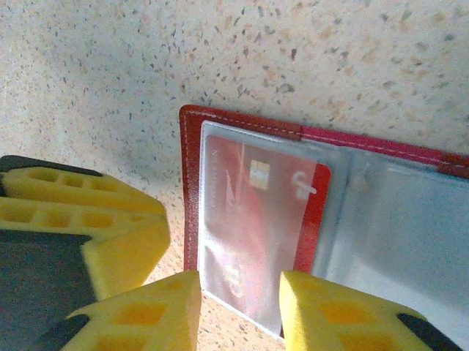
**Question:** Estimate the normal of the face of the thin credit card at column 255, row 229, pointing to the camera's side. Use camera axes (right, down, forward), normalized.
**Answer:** x=-0.61, y=0.25, z=-0.75

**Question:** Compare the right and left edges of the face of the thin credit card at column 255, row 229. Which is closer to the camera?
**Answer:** the right edge

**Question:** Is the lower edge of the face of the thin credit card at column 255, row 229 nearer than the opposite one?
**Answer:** no

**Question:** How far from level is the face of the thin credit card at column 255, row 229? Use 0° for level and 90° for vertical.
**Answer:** 2°

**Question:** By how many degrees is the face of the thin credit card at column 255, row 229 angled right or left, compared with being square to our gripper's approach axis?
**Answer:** 37° left

